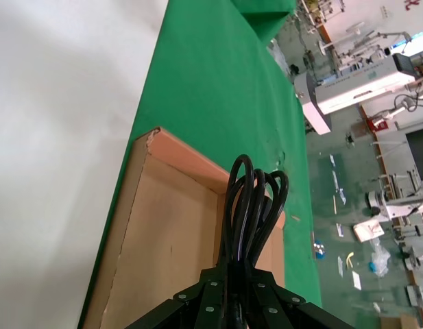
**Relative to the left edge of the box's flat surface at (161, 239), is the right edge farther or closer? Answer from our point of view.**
farther

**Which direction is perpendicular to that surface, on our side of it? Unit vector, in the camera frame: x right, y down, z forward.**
(0.77, -0.25, -0.58)

